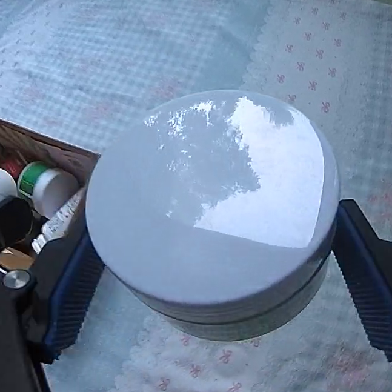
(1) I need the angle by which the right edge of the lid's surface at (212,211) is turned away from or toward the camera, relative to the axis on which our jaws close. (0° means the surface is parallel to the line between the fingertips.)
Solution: 12° toward the camera
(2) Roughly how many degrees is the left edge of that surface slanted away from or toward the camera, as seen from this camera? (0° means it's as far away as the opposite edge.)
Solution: 14° away from the camera
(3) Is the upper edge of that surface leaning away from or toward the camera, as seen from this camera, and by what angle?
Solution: 16° away from the camera
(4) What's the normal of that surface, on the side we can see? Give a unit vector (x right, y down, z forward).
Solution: [-0.26, -0.31, -0.91]
